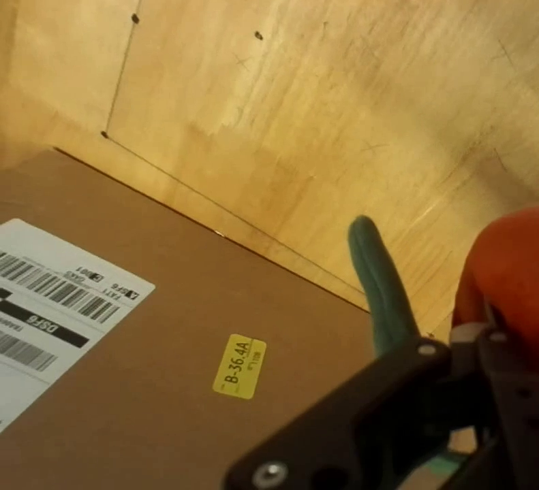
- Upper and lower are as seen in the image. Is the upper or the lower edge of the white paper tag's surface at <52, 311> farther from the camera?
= the upper edge
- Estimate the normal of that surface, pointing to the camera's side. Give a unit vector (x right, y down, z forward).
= x=0.27, y=-0.71, z=-0.65
